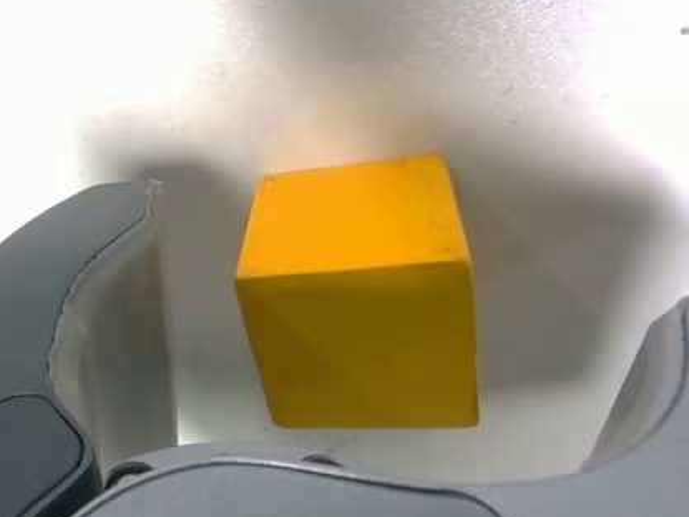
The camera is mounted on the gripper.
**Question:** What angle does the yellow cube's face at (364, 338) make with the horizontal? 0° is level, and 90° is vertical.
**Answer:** 2°.

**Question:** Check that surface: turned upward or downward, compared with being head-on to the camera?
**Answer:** Down.

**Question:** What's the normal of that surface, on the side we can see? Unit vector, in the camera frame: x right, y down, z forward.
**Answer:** (-0.01, 0.53, -0.85)

